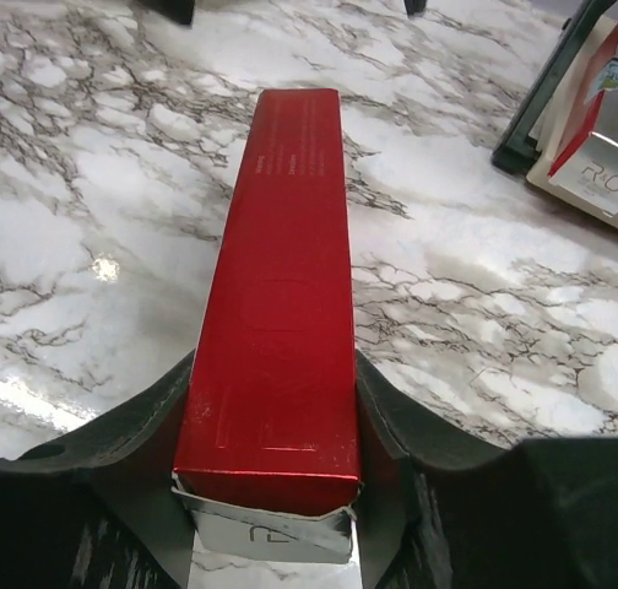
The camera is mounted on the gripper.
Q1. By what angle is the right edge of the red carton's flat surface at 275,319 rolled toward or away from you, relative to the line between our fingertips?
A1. Away by 1°

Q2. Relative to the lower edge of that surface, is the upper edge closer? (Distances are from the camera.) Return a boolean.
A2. False

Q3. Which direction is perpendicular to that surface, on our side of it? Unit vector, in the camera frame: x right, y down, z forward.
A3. [0.02, -0.69, -0.72]

